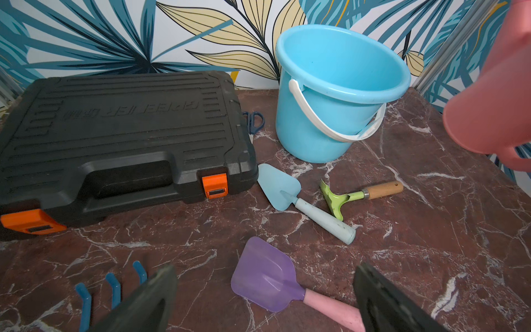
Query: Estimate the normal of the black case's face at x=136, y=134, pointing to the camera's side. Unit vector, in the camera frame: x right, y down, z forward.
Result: (0.12, -0.59, -0.80)
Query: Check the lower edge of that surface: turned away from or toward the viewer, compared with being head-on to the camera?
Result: Toward
